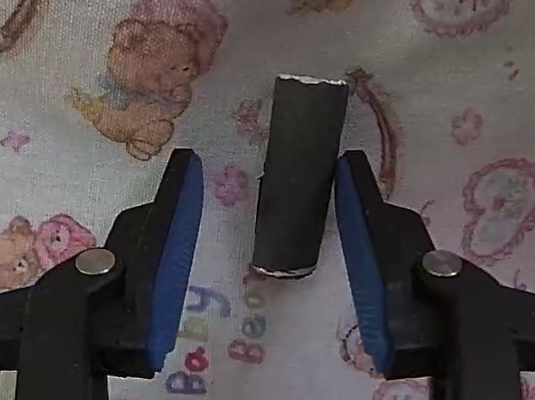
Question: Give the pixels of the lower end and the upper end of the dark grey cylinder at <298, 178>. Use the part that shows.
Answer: <281, 278> and <313, 76>

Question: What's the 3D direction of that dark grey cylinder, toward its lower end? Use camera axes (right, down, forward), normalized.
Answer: [-0.14, 0.95, 0.29]

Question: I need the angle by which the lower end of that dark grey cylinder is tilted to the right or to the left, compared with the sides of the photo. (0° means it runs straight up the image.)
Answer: Left by 9 degrees.

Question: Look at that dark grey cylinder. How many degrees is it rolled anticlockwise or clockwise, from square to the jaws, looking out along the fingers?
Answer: Clockwise by 8 degrees.

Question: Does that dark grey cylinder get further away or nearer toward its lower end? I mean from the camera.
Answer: Further away.

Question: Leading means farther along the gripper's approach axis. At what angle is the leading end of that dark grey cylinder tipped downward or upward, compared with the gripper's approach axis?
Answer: Up by 73 degrees.

